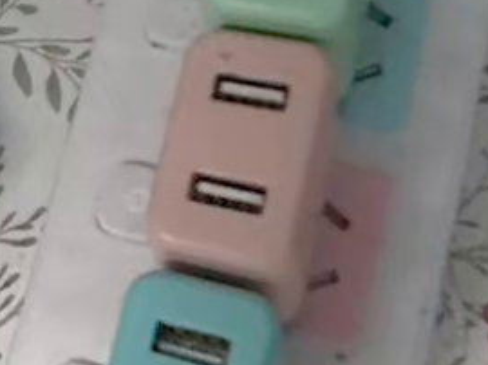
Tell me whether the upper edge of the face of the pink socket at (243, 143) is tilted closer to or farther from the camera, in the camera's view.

Farther

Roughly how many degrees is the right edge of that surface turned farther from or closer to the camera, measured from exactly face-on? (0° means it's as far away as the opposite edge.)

Closer by 4 degrees

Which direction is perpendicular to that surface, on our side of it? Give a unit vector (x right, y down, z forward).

[-0.06, -0.32, -0.95]

